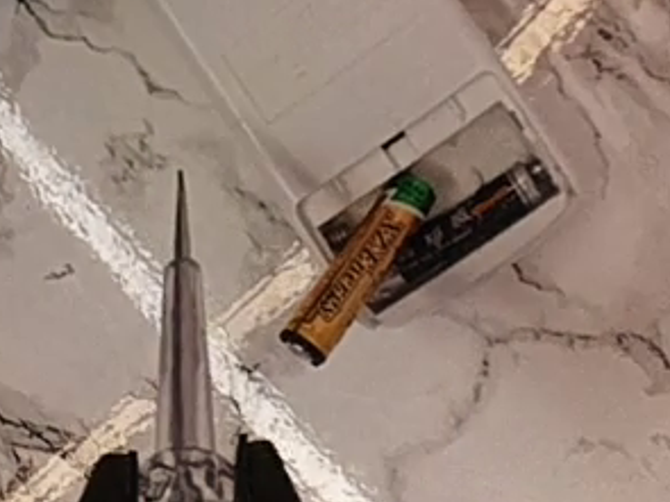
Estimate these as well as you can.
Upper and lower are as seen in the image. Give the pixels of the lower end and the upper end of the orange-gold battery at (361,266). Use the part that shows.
(297,351) and (422,179)
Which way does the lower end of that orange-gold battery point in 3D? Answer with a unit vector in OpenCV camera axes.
[-0.56, 0.75, -0.35]
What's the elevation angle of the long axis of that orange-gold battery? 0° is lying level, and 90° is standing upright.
32°
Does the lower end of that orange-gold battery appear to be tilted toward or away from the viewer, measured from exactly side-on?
Toward the viewer
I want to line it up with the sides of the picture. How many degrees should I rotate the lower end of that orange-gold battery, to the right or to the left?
Turn it to the right by 36°
